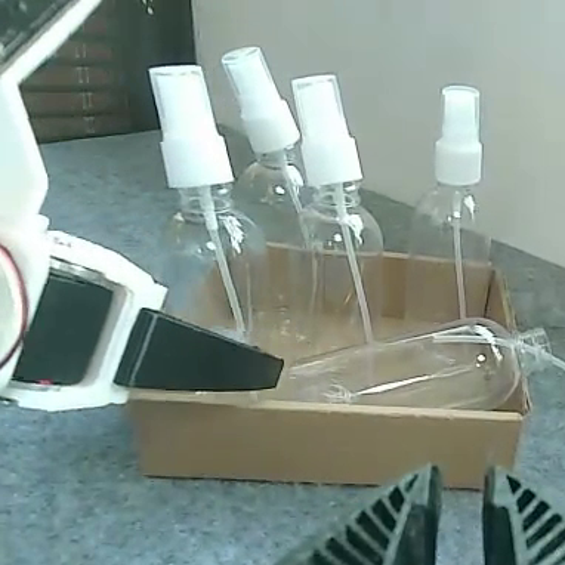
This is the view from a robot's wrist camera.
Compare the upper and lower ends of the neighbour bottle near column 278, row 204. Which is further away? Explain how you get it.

Ends: upper column 255, row 47; lower column 300, row 345
Axis, lower to upper (right, down, forward): [-0.10, -0.75, -0.65]
Result: Lower.

